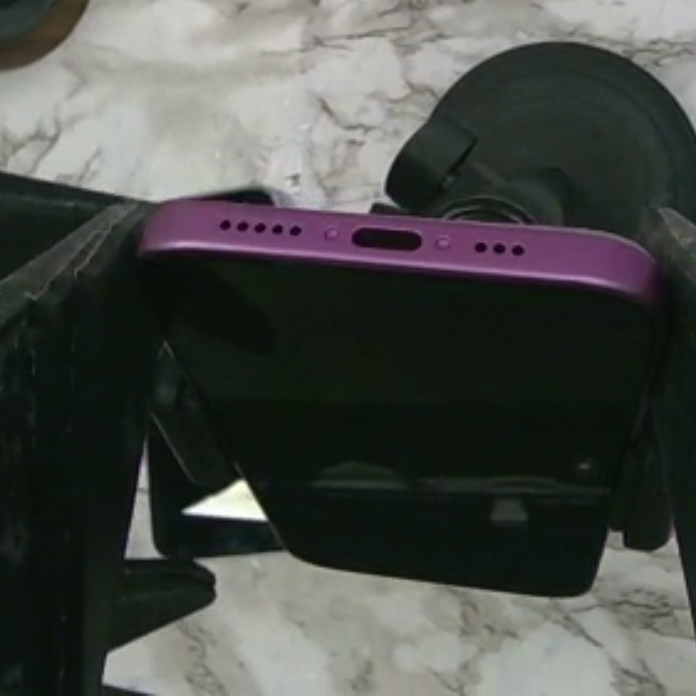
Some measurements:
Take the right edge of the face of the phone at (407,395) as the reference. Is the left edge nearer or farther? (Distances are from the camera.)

farther

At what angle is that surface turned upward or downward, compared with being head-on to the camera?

down by 56 degrees

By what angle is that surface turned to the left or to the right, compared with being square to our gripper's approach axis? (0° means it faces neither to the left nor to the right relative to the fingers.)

left by 8 degrees

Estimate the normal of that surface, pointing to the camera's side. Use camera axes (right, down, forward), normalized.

(-0.19, 0.80, -0.57)

